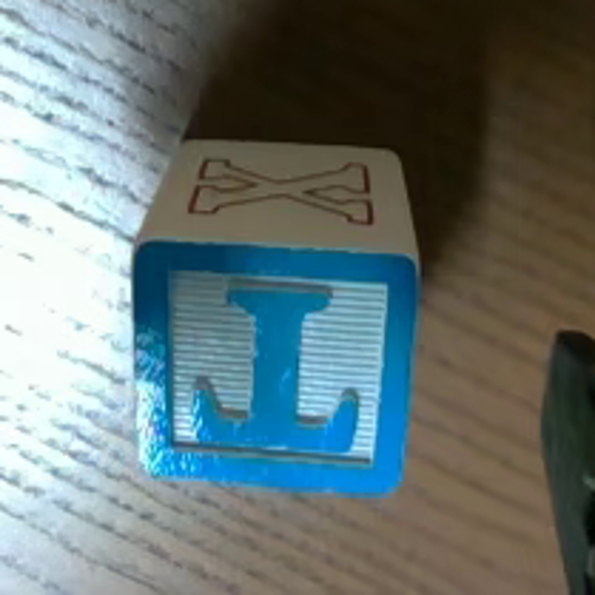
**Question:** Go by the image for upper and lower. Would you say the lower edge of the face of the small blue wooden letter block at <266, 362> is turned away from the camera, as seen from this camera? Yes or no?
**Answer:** Yes

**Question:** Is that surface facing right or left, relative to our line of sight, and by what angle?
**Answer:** Left by 4 degrees

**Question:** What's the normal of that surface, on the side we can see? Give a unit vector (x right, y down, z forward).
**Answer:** [-0.02, 0.50, -0.87]

